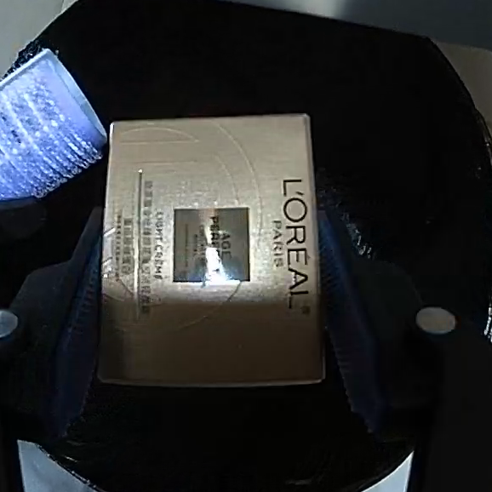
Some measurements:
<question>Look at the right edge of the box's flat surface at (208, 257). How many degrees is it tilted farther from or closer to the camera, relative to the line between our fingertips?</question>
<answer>5° closer</answer>
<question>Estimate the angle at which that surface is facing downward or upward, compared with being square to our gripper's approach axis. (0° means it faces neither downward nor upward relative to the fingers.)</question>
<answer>41° up</answer>
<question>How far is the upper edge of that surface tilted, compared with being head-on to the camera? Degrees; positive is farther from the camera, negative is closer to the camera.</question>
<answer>9</answer>
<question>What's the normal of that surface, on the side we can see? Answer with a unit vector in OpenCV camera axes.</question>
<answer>[-0.04, -0.18, -0.98]</answer>
